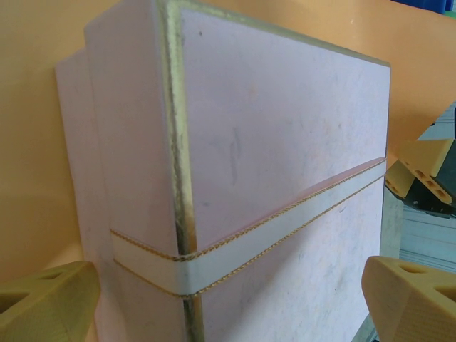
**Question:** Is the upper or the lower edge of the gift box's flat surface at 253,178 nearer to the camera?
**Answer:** upper

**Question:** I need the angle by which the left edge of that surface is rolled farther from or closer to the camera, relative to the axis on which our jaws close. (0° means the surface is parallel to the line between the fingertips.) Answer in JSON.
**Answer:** {"direction": "closer", "degrees": 44}

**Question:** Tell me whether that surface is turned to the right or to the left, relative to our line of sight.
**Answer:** right

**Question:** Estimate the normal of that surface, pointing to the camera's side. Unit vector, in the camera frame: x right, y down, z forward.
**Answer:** (0.70, 0.08, -0.71)

